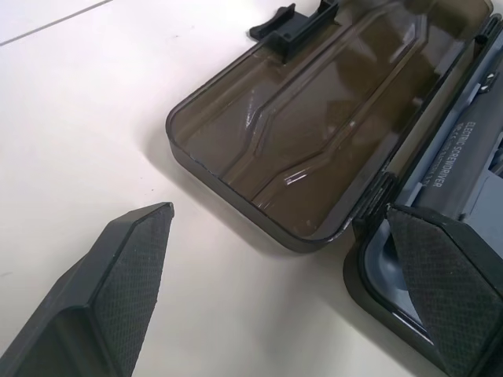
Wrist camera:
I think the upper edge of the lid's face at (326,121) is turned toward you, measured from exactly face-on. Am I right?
no
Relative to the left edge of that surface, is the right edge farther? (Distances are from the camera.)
yes
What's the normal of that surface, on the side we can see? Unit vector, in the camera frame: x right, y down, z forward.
(0.11, -0.45, -0.88)
